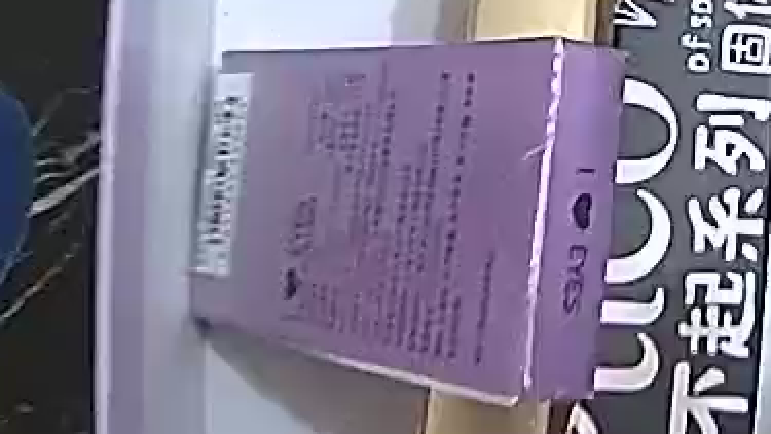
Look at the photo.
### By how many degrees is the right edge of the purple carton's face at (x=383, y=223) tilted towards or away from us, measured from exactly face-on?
51 degrees towards

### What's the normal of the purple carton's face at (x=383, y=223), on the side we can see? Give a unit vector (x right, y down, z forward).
x=-0.78, y=-0.09, z=-0.62

